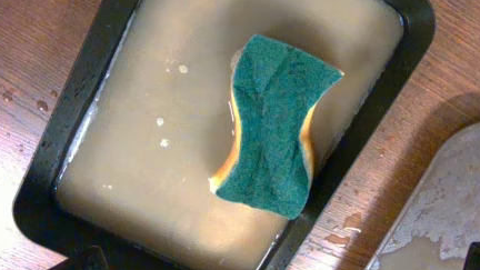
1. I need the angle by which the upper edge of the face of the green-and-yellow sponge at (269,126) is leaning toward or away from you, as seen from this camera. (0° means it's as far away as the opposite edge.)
toward me by 11°
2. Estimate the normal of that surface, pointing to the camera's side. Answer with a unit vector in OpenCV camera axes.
x=-0.07, y=0.22, z=-0.97
